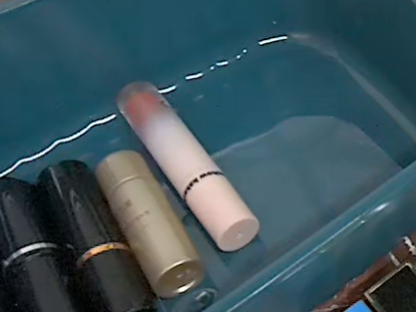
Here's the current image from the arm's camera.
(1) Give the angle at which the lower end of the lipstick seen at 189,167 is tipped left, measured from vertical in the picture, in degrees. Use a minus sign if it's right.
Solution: -36
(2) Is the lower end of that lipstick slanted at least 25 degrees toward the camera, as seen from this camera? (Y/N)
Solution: Y
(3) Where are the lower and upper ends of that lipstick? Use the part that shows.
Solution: 245,245 and 129,84
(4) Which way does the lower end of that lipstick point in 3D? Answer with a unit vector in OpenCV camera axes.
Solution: (0.44, 0.63, -0.64)
